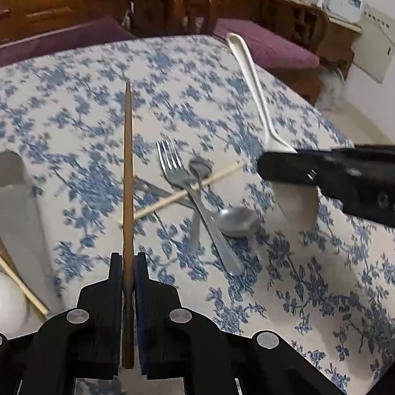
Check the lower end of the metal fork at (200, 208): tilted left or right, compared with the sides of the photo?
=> Right
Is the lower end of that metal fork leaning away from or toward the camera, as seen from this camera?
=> Toward
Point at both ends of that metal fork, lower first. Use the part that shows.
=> (240, 275) and (157, 141)
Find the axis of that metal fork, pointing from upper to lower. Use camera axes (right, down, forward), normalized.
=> [0.47, 0.73, -0.49]
